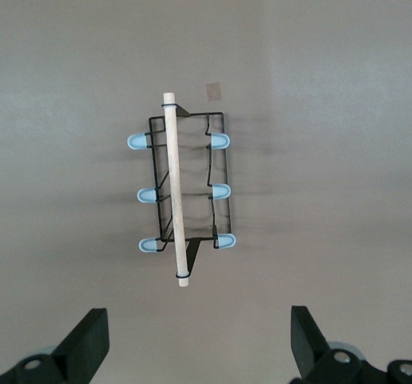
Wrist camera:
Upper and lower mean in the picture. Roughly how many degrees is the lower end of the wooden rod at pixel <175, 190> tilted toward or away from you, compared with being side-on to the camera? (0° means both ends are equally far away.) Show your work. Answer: Ends: lower <183, 287>; upper <168, 93>
Axis, upper to lower (right, down, forward): [0.07, 1.00, 0.06]
Result: away by 3 deg
